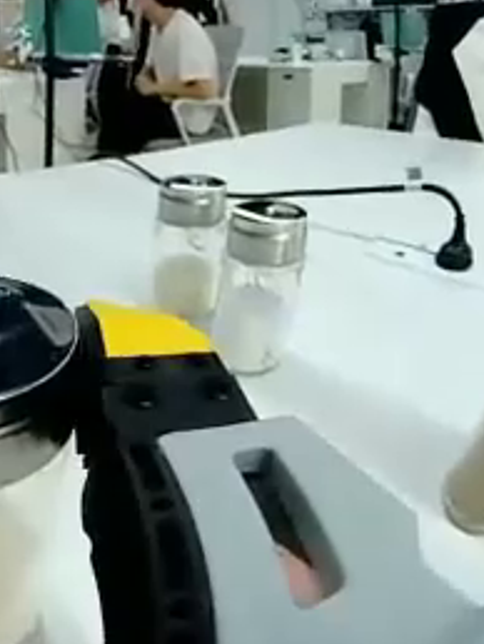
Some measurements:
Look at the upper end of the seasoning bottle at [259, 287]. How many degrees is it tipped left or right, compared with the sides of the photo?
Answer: 12 degrees right
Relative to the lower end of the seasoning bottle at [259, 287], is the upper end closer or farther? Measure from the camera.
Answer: closer
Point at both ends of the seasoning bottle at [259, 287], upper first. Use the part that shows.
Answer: [274, 200] and [238, 373]
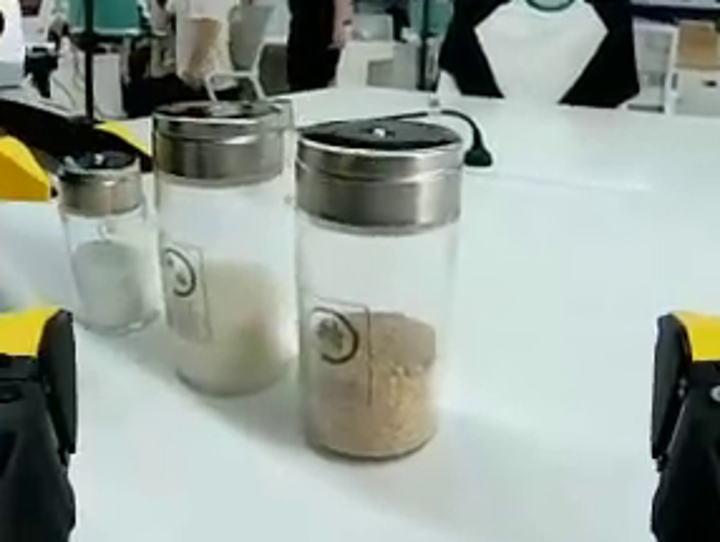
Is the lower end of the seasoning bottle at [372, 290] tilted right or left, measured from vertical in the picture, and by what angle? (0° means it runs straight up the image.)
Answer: 2 degrees left
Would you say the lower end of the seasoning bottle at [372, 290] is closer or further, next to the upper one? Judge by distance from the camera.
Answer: further
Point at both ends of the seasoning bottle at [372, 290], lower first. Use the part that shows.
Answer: [365, 457] and [377, 120]
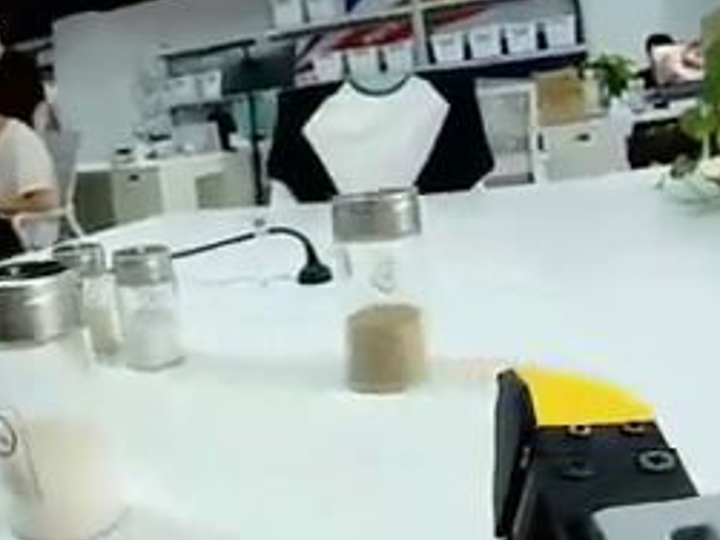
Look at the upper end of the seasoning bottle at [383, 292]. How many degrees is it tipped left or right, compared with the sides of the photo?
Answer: 3 degrees left
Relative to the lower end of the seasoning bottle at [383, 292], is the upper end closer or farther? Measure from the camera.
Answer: closer
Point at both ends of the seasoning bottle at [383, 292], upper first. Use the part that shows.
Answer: [377, 191] and [386, 392]
